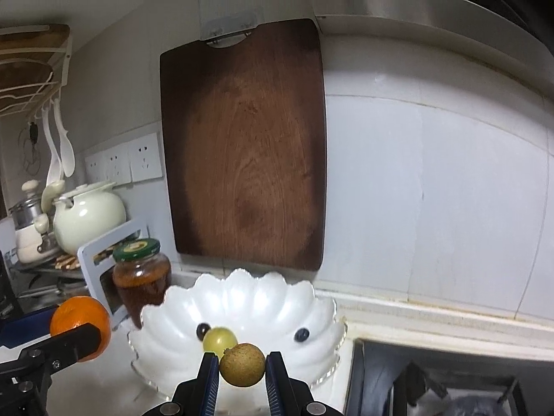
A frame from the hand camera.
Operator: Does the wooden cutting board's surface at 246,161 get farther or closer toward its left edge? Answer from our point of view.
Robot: Farther
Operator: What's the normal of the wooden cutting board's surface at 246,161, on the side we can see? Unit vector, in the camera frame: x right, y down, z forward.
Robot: (-0.30, 0.19, -0.93)
